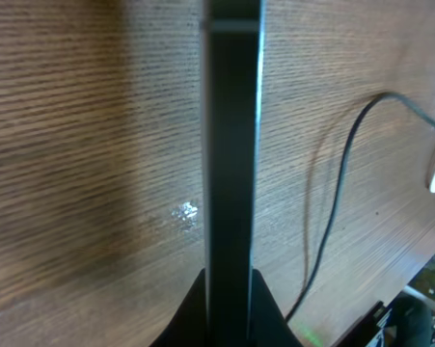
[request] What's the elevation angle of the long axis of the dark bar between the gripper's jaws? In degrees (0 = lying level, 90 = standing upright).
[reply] 7 degrees
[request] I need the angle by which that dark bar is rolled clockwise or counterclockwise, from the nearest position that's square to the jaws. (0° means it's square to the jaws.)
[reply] 0 degrees
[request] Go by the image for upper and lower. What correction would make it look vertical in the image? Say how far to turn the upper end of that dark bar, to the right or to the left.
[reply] Turn it to the left by 1 degree
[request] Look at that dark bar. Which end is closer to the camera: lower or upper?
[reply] The upper end
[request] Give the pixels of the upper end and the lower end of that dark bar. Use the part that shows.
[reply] [232, 0] and [228, 345]
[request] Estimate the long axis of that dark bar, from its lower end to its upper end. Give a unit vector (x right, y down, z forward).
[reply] [-0.01, -0.94, -0.34]
